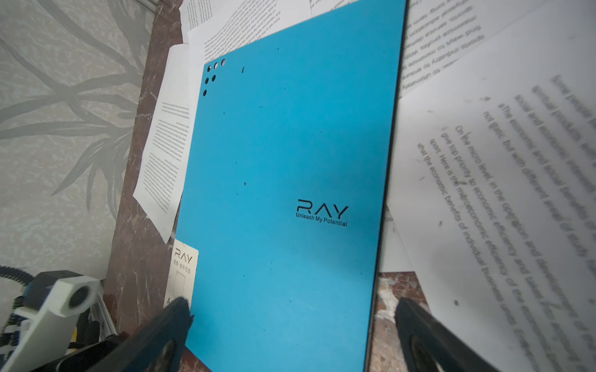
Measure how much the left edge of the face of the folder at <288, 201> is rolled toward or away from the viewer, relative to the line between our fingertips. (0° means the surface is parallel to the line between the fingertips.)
34 degrees away
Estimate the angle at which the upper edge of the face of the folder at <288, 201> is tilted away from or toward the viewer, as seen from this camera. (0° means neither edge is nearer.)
6 degrees away
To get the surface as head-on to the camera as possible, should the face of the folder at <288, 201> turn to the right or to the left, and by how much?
turn it 34 degrees right
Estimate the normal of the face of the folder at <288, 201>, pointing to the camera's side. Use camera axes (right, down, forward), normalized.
(-0.52, -0.14, -0.84)
